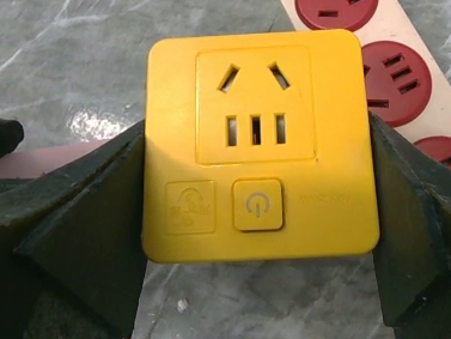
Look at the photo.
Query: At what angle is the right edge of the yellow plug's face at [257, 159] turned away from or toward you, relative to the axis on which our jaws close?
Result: 1 degree away from me
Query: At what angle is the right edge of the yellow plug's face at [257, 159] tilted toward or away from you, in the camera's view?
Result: 2 degrees toward me
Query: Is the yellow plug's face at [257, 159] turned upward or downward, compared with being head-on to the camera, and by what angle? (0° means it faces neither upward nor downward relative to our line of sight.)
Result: 3 degrees upward
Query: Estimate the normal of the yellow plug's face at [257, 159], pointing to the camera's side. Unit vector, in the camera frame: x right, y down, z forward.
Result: (-0.10, -0.04, -0.99)
